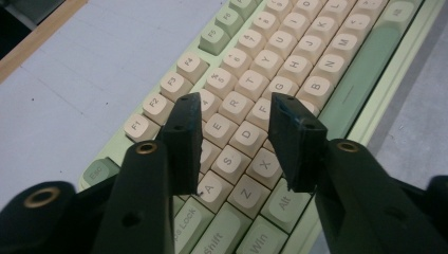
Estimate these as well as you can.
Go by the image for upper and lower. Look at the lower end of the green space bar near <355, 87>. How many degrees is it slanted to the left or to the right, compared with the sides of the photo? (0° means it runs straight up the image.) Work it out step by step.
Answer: Ends: lower <325, 137>; upper <391, 27>
Result: 31 degrees left.
